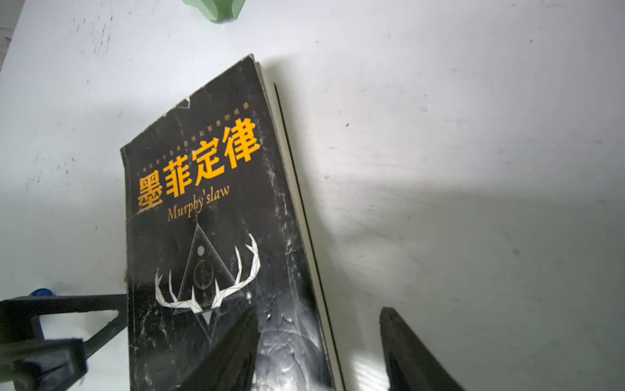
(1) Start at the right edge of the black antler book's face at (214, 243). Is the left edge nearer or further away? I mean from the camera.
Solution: further away
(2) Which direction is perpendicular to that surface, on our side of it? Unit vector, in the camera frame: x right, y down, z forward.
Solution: x=-0.37, y=-0.13, z=-0.92
